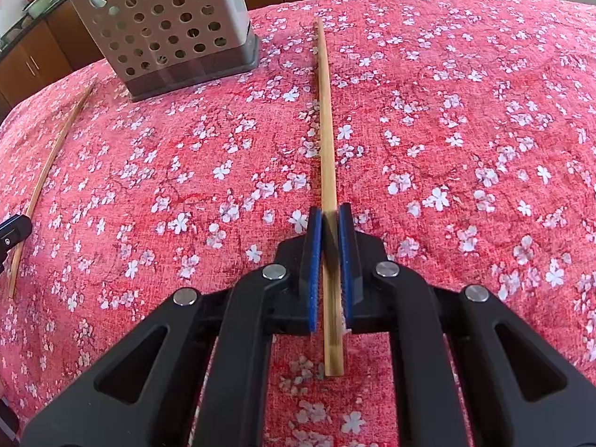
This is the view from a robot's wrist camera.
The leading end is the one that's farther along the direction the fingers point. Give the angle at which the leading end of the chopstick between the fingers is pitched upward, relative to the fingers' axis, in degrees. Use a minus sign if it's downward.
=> 35
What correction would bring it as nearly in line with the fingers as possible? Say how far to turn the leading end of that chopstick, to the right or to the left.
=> turn it 3 deg right
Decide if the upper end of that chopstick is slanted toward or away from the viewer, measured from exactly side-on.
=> away
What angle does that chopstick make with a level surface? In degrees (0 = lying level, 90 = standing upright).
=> 2 deg
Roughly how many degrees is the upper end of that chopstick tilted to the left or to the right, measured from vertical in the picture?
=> 2 deg left
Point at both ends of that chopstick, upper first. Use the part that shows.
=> (322, 17) and (336, 376)
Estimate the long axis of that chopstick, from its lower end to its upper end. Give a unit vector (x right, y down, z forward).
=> x=0.02, y=-0.92, z=0.40
